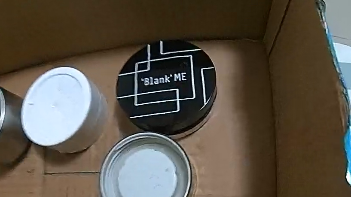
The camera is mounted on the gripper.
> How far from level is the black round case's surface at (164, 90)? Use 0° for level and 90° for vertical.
3°
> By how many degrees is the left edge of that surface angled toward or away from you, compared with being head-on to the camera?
away by 14°
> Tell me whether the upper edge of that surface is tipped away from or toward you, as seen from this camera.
away
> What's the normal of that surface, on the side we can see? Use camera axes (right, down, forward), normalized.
(-0.19, -0.35, -0.92)
